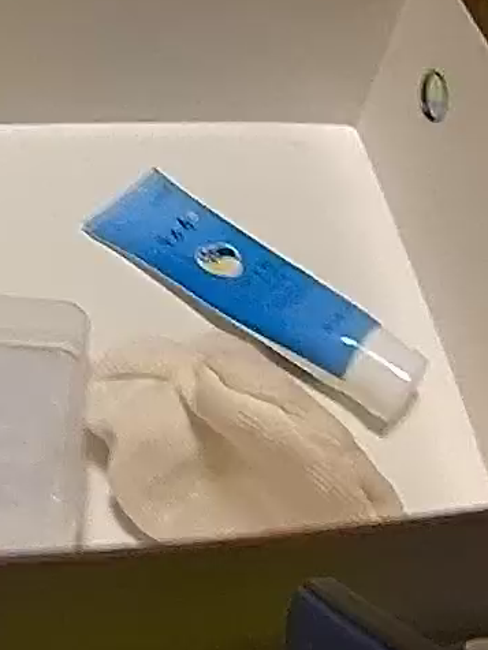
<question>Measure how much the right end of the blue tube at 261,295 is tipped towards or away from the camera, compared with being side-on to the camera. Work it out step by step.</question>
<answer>Ends: right 415,400; left 104,193
Axis, left to right (right, down, forward): [0.77, 0.52, -0.36]
Result: Towards by 22°</answer>
